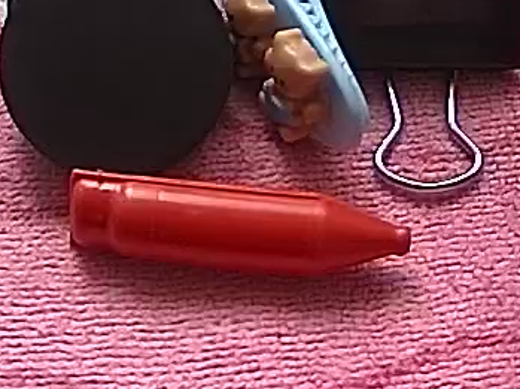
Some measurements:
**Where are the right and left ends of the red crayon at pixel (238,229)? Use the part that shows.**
(409,241) and (66,211)

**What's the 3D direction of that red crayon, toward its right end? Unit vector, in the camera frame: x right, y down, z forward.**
[1.00, 0.09, -0.01]

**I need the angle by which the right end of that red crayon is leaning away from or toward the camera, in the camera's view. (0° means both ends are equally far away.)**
2° toward the camera

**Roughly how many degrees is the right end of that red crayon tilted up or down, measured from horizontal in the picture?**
5° down

